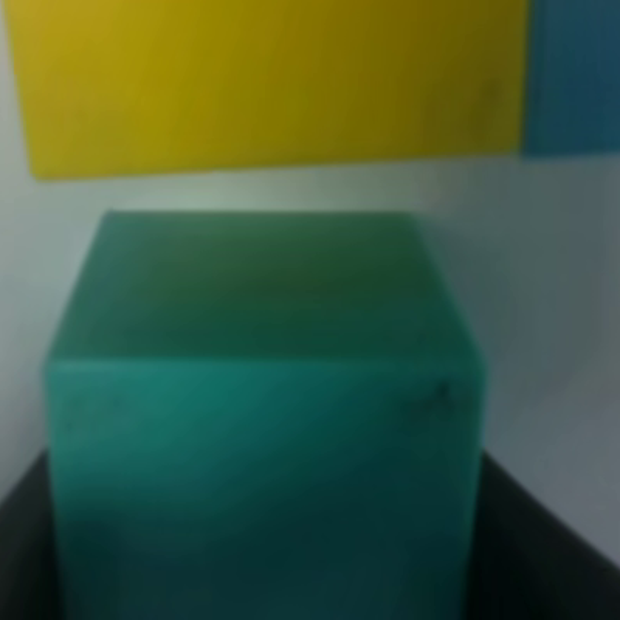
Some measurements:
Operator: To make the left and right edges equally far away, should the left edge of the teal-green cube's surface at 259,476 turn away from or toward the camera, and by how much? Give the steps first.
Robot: Normal (right, down, forward): [0.08, 0.40, -0.91]
Result: Turn it 2 degrees away from the camera
